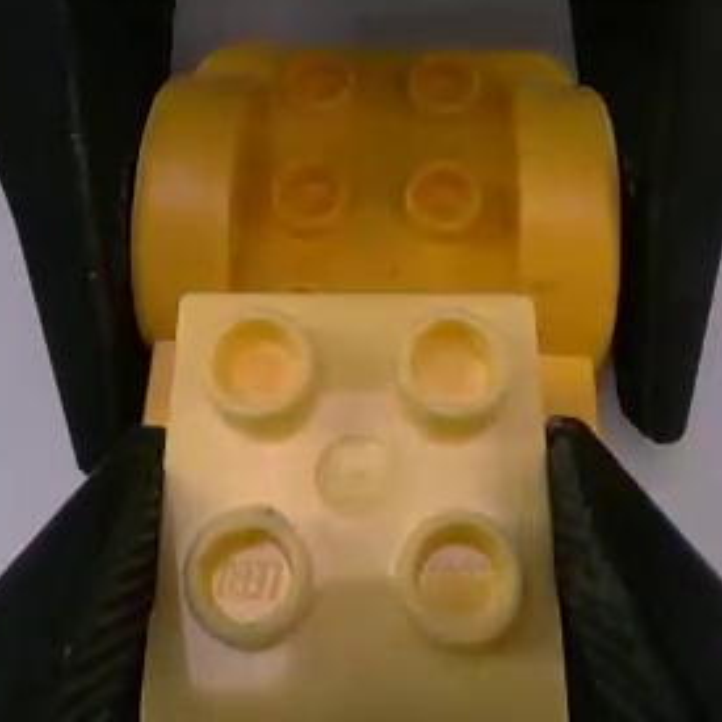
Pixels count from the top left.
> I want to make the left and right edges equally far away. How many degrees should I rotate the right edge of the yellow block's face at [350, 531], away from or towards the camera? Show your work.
Normal (right, down, forward): (0.01, -0.32, -0.95)
Result: 0 degrees
